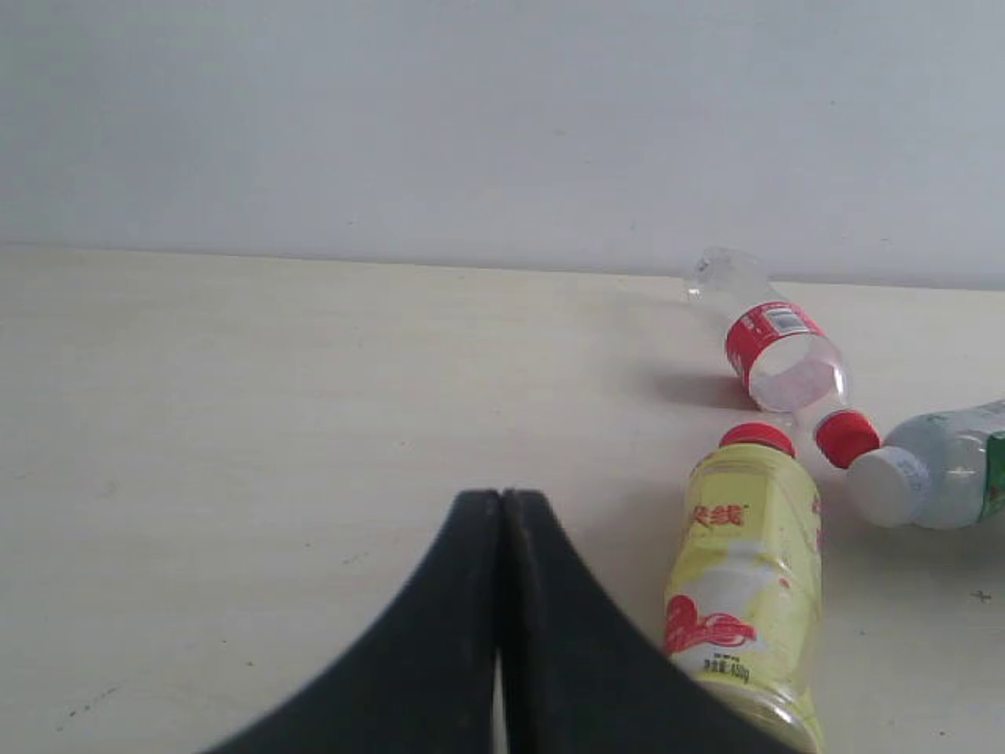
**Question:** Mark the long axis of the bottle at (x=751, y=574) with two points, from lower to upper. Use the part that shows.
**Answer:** (x=745, y=742) and (x=756, y=423)

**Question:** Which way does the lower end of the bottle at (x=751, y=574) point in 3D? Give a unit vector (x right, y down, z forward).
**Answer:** [-0.30, 0.49, -0.82]

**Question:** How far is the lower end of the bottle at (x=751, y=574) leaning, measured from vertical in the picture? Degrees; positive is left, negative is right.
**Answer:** 2

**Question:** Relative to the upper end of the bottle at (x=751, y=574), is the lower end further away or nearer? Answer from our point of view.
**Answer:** Nearer

